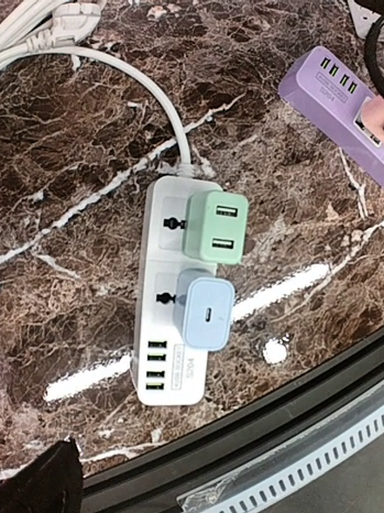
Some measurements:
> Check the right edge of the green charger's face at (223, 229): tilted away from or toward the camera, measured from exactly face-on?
Away from the camera.
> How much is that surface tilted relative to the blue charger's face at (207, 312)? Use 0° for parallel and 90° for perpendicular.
4 degrees.
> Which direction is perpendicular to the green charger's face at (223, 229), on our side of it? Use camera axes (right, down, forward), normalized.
[0.24, 0.07, -0.97]
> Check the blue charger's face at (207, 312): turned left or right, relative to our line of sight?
Right.
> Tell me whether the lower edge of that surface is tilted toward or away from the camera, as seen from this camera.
Away from the camera.
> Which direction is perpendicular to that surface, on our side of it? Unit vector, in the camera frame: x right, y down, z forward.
[0.17, 0.07, -0.98]
